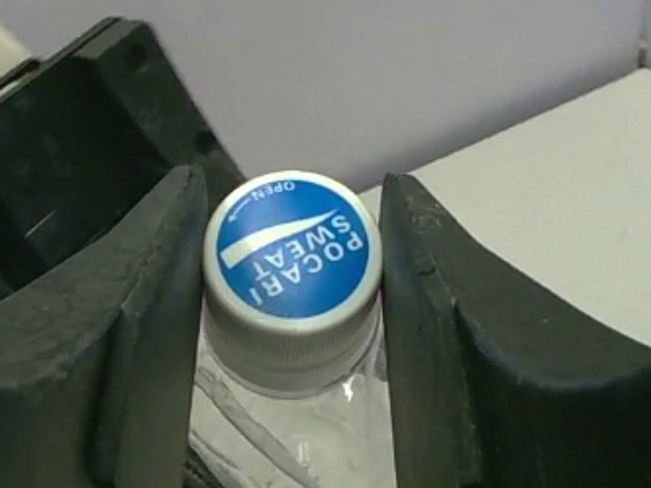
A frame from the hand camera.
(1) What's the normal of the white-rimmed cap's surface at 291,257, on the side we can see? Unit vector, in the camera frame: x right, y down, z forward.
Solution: [0.09, -0.31, -0.95]
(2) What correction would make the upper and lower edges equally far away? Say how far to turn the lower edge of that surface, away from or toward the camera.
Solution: Turn it away from the camera by 17 degrees.
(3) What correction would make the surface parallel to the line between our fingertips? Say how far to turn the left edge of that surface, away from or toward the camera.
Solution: Turn it away from the camera by 4 degrees.
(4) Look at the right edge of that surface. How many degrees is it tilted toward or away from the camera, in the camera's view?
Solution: Away by 3 degrees.
